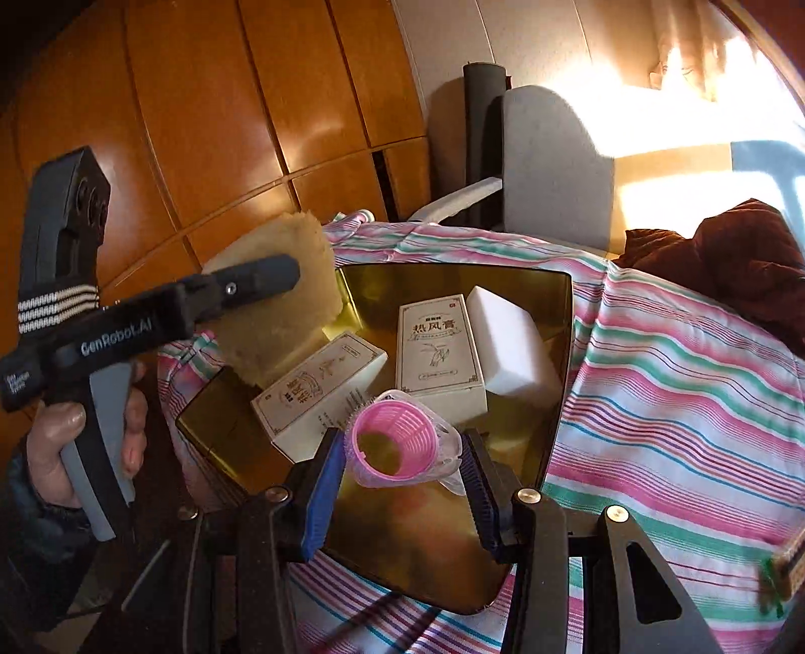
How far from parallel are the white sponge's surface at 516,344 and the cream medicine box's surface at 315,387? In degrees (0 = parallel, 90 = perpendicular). 36°
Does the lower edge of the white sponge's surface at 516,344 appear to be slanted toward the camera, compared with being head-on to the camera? yep
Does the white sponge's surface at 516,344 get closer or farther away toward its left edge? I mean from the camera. closer
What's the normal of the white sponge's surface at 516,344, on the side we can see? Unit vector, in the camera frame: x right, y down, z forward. (0.36, -0.74, -0.57)
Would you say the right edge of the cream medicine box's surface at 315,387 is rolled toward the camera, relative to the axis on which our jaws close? yep
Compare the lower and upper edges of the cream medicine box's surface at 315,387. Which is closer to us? the lower edge
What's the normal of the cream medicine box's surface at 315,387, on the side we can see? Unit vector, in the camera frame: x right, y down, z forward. (-0.25, -0.78, -0.58)
